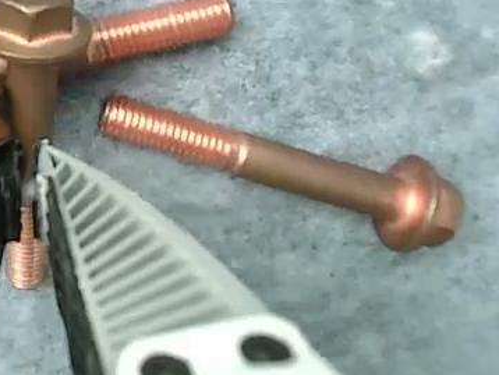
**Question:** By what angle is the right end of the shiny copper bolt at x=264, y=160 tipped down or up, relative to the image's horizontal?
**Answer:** down by 18°

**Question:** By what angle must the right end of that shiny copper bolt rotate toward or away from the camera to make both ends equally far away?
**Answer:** turn it toward the camera by 21°

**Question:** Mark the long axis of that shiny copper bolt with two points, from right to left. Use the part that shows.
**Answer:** x=460, y=222 and x=102, y=109

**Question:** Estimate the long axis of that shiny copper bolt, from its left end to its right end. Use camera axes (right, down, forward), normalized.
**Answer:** x=0.91, y=0.27, z=0.33

